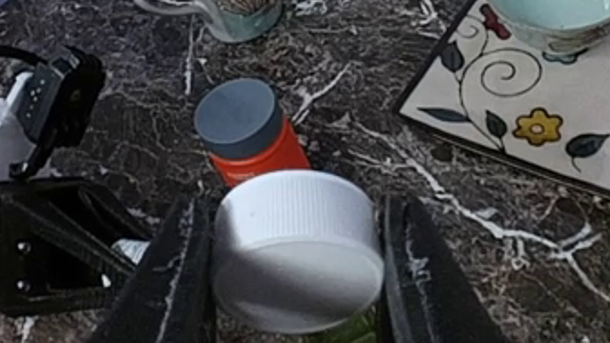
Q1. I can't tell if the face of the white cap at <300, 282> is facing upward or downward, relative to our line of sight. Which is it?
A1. downward

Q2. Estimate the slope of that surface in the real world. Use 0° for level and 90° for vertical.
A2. 75 degrees

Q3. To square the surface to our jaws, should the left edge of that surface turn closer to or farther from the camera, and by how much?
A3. turn it 3 degrees farther from the camera

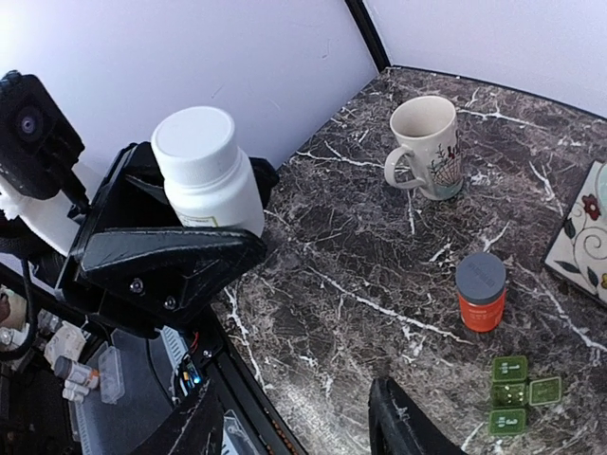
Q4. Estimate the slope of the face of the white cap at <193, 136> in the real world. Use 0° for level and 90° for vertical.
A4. 34 degrees

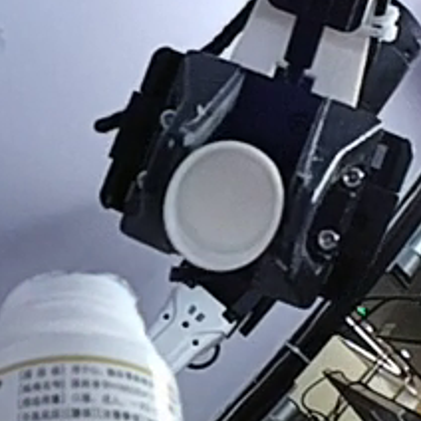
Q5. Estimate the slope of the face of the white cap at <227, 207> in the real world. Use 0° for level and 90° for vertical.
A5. 63 degrees

